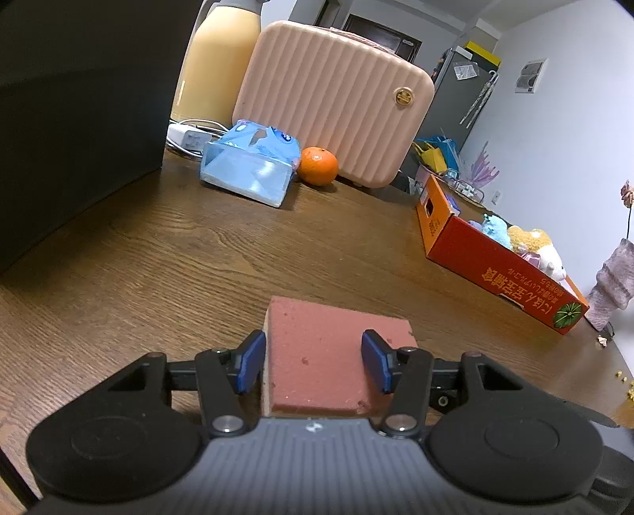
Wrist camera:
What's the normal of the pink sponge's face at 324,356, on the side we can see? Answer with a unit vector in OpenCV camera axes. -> x=0.26, y=-0.82, z=-0.51
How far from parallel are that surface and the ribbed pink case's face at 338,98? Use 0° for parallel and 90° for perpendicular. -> 88 deg
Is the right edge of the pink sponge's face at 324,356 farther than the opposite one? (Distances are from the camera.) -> yes
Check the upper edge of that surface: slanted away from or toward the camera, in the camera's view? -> away
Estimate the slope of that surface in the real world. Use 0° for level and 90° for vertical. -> 6 deg
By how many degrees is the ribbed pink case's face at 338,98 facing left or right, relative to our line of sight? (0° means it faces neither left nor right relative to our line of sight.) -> 5 deg left
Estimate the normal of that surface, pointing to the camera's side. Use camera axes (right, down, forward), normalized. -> x=-0.15, y=0.52, z=-0.84
